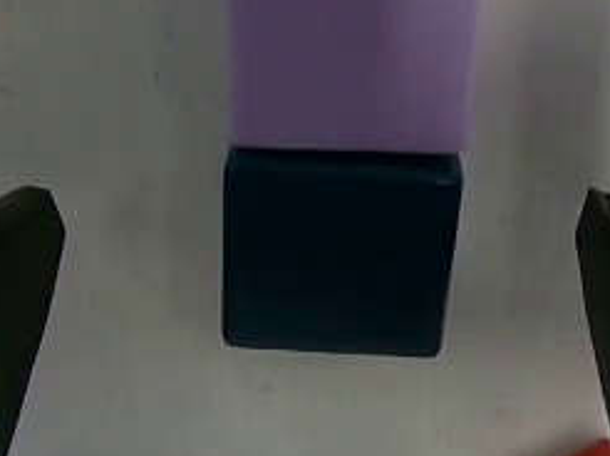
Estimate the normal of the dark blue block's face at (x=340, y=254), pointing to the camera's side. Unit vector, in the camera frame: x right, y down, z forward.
(-0.04, 0.52, -0.85)

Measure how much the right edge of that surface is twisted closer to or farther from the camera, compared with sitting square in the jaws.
1 degree farther

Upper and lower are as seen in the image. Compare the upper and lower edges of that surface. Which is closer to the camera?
upper

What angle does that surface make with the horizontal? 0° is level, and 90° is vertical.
1 degree

